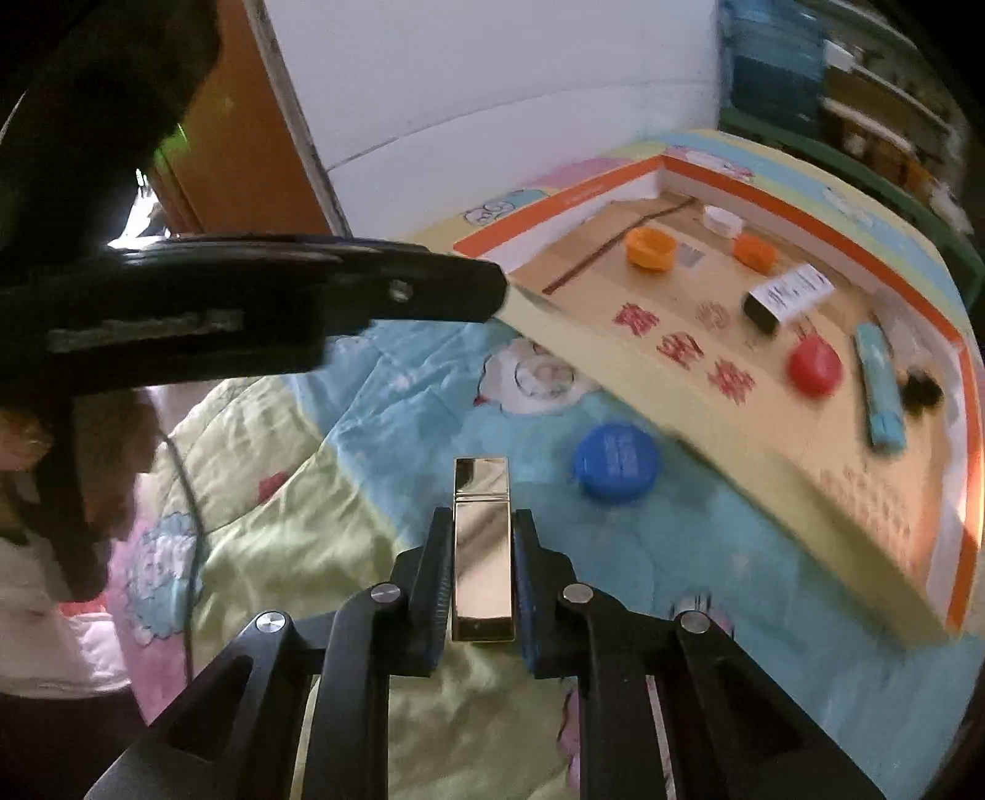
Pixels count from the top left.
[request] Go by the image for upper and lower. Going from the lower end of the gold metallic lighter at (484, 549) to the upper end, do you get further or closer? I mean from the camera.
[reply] Further
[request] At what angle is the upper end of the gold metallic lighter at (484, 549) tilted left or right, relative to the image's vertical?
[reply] 0 degrees
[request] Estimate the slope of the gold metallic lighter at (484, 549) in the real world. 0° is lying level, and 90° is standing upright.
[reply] 2 degrees
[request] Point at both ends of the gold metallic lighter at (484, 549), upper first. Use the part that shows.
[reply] (484, 457) and (484, 641)
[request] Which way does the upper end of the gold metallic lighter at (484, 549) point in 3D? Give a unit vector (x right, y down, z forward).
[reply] x=-0.01, y=-0.82, z=0.57
